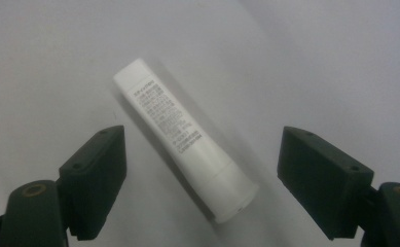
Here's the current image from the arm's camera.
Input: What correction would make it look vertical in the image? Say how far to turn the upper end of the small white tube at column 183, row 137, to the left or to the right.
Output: Turn it 38° to the right
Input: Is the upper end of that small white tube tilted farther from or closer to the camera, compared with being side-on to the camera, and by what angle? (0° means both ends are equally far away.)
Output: 9° farther from the camera
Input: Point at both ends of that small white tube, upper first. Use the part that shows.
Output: column 127, row 66 and column 240, row 210
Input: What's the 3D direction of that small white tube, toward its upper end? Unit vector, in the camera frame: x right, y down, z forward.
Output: [-0.62, -0.77, 0.14]
